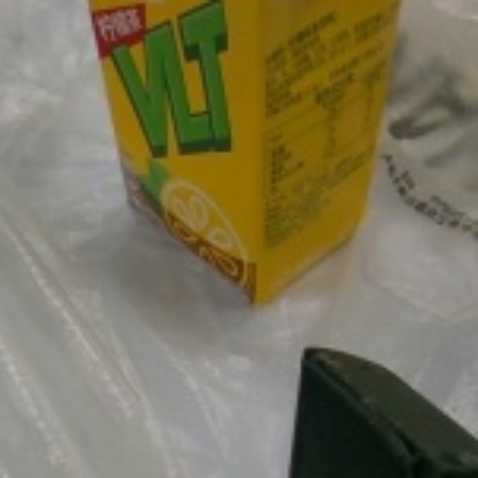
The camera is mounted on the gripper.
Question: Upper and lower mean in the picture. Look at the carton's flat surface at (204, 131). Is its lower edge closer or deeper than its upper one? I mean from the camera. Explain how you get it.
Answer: Normal (right, down, forward): x=-0.73, y=0.49, z=-0.48
Result: deeper

